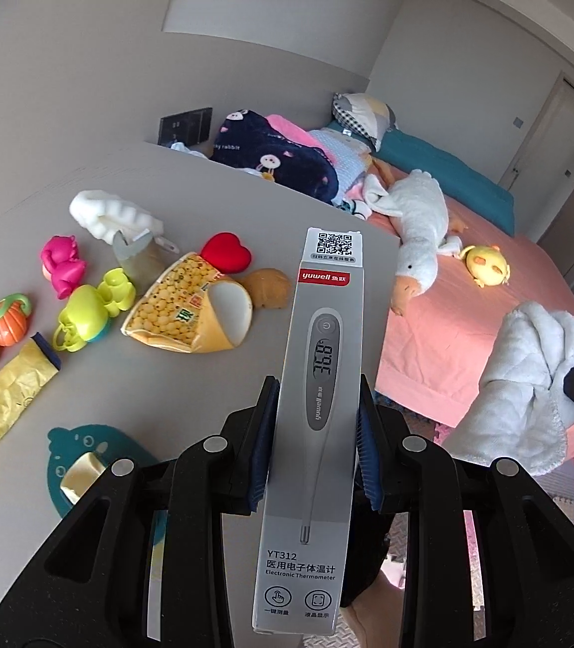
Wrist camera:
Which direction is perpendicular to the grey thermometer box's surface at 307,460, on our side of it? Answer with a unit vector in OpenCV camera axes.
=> (-0.10, -0.48, -0.87)
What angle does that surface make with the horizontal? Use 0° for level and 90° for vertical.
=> 23 deg
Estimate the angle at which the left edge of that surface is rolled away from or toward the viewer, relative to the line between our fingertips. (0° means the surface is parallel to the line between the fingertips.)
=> 1 deg away
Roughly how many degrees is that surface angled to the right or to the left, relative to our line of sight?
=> 2 deg left
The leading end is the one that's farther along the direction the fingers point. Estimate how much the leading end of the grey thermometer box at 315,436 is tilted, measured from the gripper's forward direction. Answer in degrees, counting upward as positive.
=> 45
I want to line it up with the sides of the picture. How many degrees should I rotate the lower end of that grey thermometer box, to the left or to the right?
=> turn it 7 deg right
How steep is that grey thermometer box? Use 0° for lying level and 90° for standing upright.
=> 14 deg
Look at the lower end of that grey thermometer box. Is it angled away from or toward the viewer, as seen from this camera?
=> toward
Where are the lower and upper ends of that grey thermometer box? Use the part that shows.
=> 290,636 and 338,230
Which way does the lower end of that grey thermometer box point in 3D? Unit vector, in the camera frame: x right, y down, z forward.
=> (-0.16, 0.87, -0.47)
